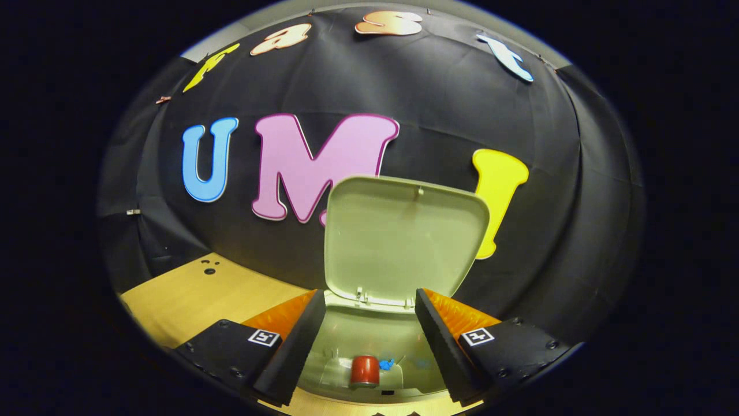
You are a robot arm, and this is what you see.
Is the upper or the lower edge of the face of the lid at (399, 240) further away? Lower
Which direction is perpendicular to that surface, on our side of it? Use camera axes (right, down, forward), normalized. x=-0.10, y=0.27, z=-0.96
